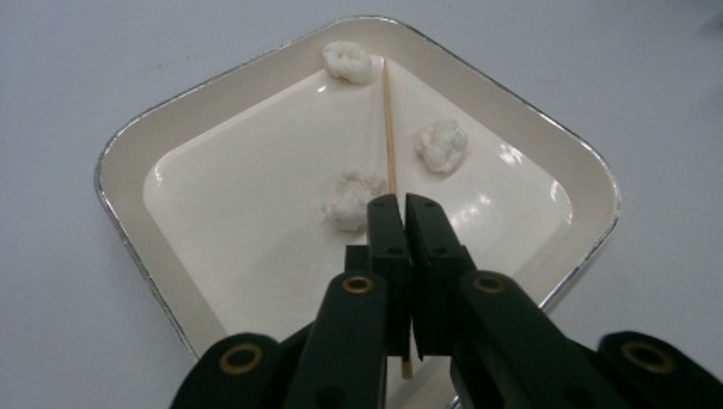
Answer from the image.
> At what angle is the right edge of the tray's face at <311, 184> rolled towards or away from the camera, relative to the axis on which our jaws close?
0°
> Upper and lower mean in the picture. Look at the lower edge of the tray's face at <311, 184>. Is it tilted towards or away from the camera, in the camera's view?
Towards
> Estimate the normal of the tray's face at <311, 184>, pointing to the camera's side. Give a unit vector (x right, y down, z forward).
x=0.01, y=-0.51, z=-0.86
